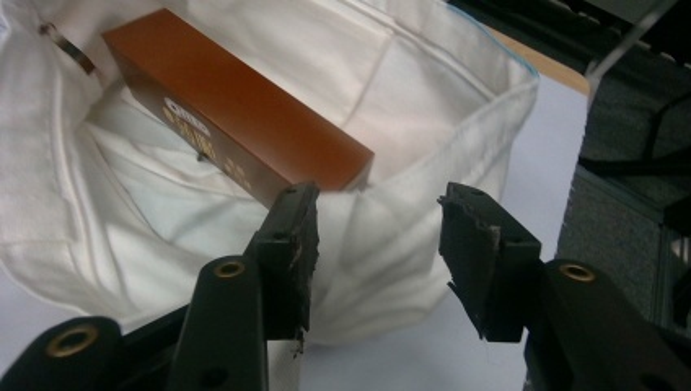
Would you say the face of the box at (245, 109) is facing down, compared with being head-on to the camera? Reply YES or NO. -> NO
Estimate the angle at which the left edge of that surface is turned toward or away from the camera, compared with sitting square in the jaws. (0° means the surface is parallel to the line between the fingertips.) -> 6° toward
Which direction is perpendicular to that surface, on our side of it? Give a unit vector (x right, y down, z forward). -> [0.11, -0.49, -0.86]
